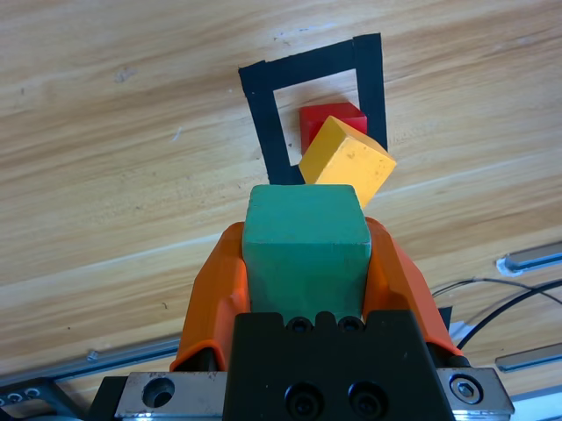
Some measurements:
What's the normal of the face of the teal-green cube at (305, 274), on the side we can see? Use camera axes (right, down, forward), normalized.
[-0.02, 0.46, -0.89]
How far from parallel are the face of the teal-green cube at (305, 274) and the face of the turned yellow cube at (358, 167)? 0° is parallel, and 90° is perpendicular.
9 degrees.
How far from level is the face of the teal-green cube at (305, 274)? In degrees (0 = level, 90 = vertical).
8 degrees.
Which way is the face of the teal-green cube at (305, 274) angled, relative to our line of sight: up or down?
Down.
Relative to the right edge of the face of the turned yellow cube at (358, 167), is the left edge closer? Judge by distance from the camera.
Yes.
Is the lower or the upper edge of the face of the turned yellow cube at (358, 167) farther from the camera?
Lower.
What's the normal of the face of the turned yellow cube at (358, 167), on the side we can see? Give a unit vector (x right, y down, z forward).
[0.12, 0.51, -0.85]
